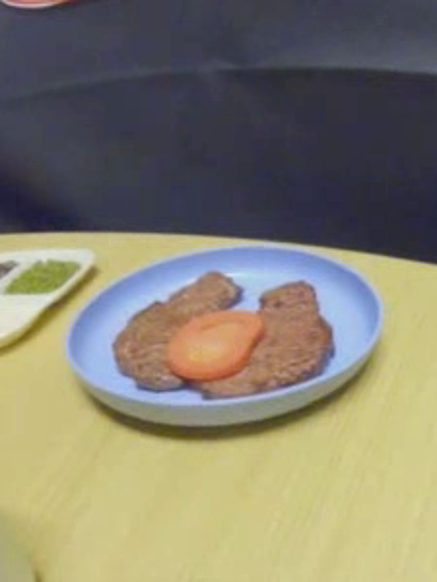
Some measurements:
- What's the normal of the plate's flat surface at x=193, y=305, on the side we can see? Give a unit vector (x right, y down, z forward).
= (-0.10, -0.84, -0.53)
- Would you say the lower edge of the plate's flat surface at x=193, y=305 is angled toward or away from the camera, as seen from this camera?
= Toward the camera.
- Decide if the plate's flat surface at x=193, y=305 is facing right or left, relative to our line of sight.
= Left.
